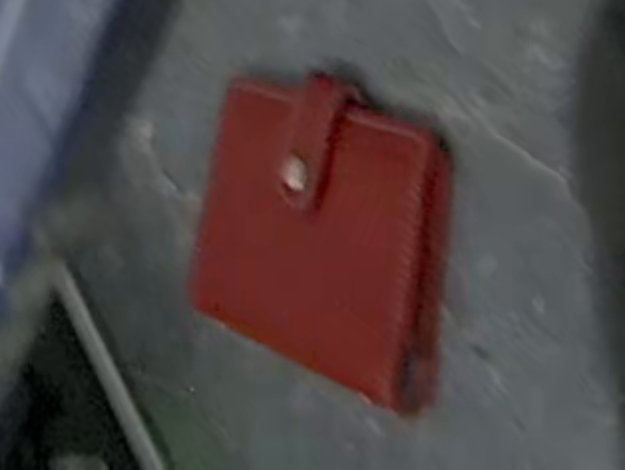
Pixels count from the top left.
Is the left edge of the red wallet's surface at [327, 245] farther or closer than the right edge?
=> Farther.
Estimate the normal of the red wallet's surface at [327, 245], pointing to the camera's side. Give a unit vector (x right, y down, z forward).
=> x=-0.66, y=-0.11, z=-0.75
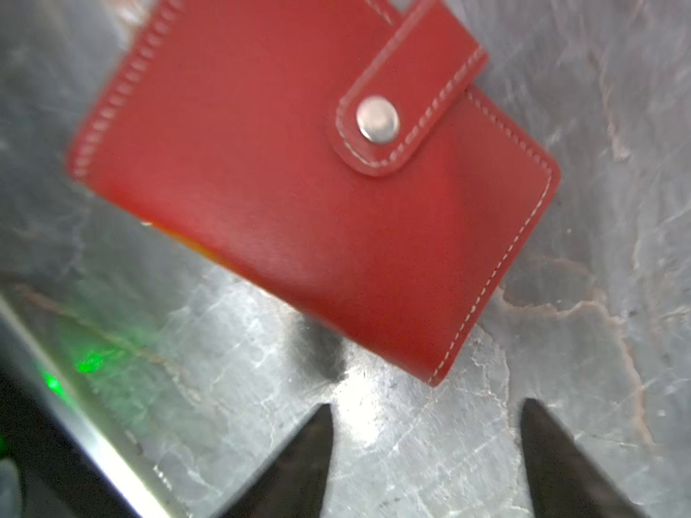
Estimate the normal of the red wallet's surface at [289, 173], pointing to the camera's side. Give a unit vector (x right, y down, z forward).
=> x=-0.04, y=0.15, z=-0.99
